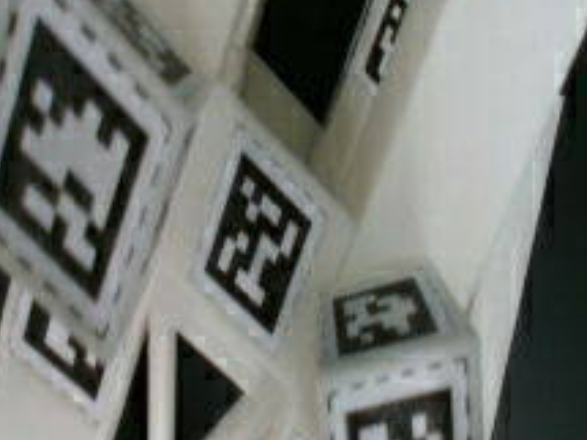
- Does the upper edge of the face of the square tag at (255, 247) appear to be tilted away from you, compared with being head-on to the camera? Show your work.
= Normal (right, down, forward): (0.02, 0.27, -0.96)
Result: Nope
